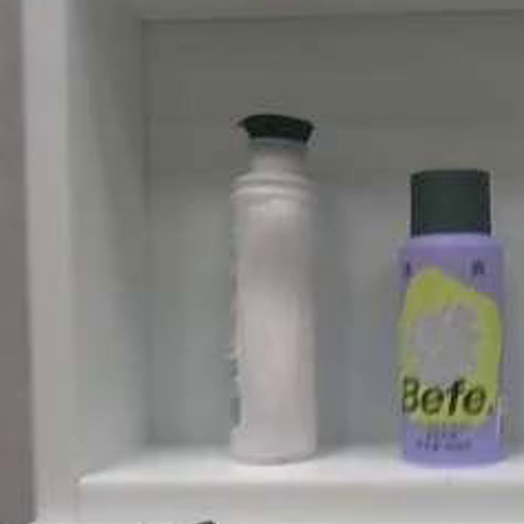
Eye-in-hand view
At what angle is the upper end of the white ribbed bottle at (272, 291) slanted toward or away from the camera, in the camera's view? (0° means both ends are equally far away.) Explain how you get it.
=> Ends: upper (271, 115); lower (274, 463)
Axis, lower to upper (right, down, forward): [0.00, -1.00, 0.10]
Result: 4 degrees away from the camera.
